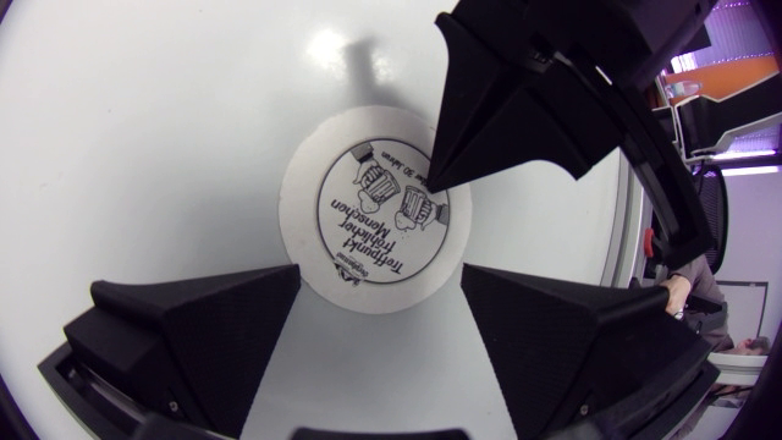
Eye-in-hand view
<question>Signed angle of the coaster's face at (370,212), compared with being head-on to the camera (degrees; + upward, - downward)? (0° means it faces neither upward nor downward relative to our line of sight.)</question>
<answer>-1</answer>
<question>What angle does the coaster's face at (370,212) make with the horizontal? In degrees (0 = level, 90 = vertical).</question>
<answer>0°</answer>
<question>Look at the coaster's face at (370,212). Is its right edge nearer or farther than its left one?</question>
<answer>Farther</answer>
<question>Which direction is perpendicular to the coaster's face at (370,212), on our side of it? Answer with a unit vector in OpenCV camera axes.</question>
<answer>[0.41, 0.04, -0.91]</answer>
